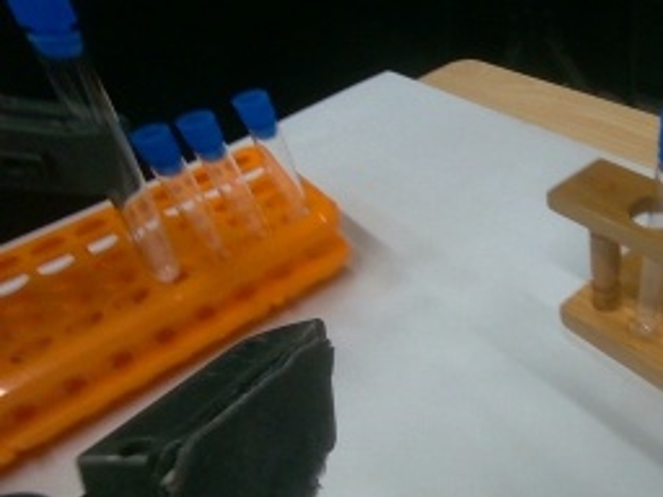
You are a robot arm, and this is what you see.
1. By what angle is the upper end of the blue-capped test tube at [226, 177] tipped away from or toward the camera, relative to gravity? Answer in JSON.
{"direction": "toward", "degrees": 7}
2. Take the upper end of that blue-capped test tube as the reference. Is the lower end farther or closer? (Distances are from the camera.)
Farther.
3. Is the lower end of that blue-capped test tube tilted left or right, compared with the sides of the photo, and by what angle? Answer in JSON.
{"direction": "right", "degrees": 30}
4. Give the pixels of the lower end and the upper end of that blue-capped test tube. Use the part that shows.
[260, 236] and [188, 113]
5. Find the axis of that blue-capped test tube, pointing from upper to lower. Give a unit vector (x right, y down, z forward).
x=0.30, y=0.70, z=0.65
